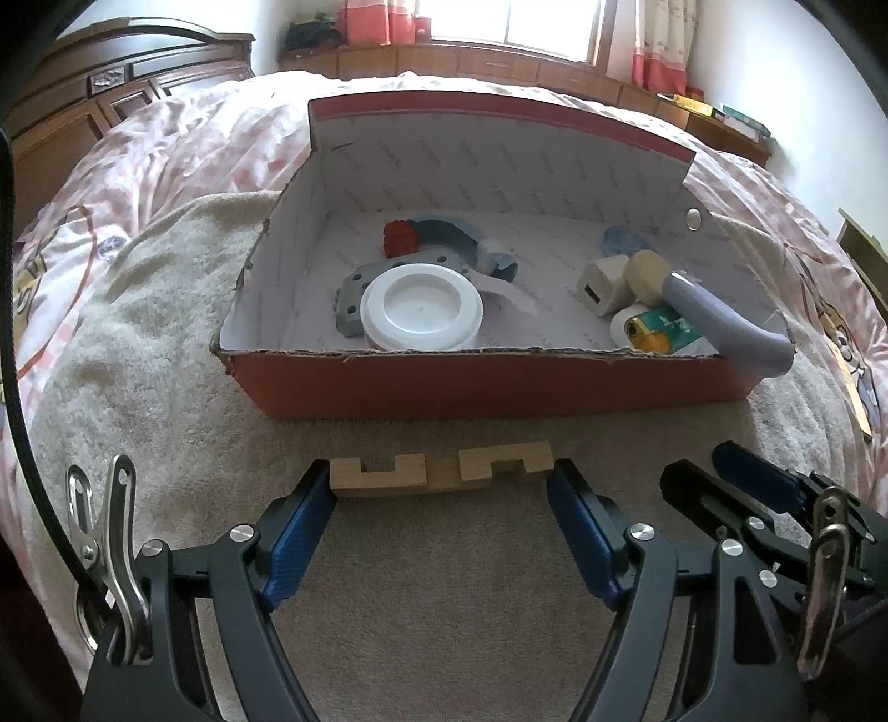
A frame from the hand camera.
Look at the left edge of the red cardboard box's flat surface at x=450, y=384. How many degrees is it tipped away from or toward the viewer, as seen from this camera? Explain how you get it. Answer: Normal (right, down, forward): (0.03, 0.84, -0.55)
Result: 5° toward
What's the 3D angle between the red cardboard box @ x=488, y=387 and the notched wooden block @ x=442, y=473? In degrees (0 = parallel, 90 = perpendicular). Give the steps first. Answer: Ends: right x=759, y=380; left x=213, y=387
Axis, left to right (right, down, forward): (1.00, 0.00, 0.06)
Other ends: right x=553, y=453; left x=329, y=485
Other axis, left to right: (0.99, -0.11, 0.13)
Result: 7°
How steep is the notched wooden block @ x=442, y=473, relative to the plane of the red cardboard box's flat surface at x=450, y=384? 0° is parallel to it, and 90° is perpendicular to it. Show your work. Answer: Ends: right x=553, y=453; left x=329, y=485
Axis, left to right (right, down, forward): (0.99, -0.11, 0.13)
Other normal: (0.03, 0.84, -0.55)
Result: 8°
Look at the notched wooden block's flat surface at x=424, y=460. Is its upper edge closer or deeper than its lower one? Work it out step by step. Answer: Normal (right, down, forward): (0.02, -0.62, -0.78)
Result: Deeper
